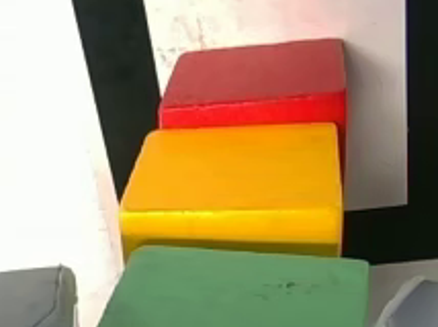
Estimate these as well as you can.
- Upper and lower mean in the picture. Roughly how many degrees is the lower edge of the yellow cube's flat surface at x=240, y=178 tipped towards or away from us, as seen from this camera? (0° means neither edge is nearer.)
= 63 degrees towards
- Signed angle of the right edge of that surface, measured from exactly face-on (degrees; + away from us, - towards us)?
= -5
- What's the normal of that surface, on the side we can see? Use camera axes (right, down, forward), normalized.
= [-0.06, -0.90, -0.44]
